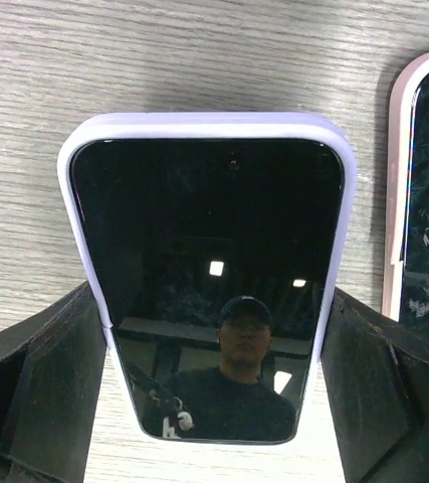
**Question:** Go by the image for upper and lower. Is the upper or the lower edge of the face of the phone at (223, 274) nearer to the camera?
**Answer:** the upper edge

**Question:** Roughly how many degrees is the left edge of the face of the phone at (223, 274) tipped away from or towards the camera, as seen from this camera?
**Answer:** away from the camera by 3 degrees

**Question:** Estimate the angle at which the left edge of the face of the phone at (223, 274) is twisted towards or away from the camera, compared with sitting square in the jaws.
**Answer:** away from the camera by 3 degrees

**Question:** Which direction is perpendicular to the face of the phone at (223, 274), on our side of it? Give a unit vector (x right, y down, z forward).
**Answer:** x=-0.06, y=0.54, z=-0.84

